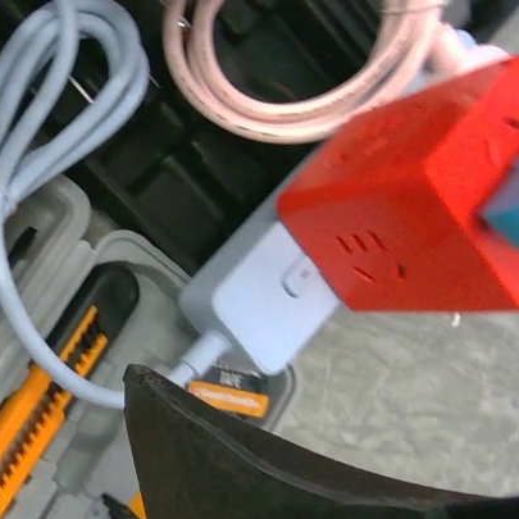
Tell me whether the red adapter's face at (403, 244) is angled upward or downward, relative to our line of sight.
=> downward
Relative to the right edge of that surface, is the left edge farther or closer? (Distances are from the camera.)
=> farther
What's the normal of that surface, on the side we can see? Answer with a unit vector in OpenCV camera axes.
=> [-0.55, 0.64, -0.54]
